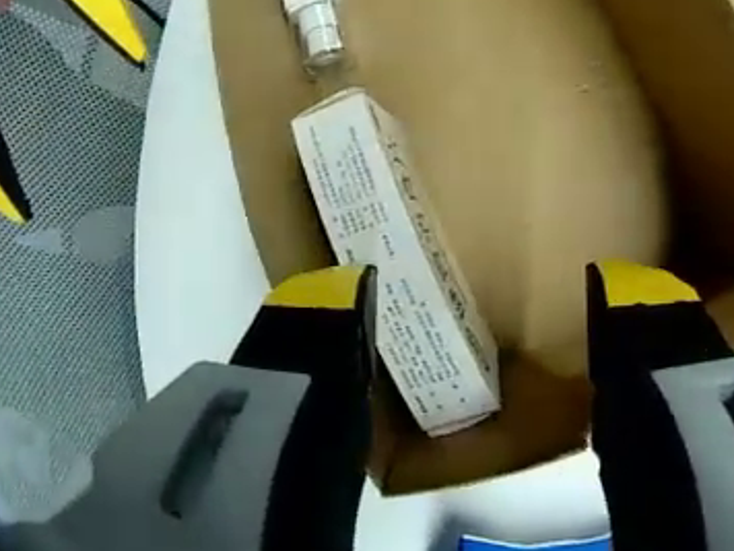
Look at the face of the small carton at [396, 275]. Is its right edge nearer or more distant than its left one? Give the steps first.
Normal (right, down, forward): x=-0.23, y=0.14, z=-0.96
Result: Nearer
